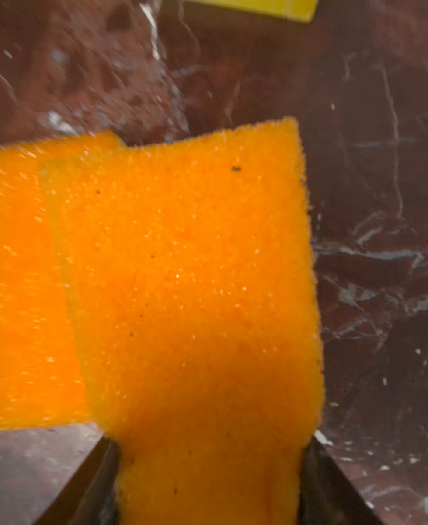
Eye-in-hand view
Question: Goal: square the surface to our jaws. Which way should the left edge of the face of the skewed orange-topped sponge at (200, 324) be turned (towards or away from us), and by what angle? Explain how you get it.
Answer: Normal (right, down, forward): (-0.03, 0.02, -1.00)
Line between the fingertips: (1.00, 0.00, 0.04)
Result: Turn it towards us by 4 degrees.

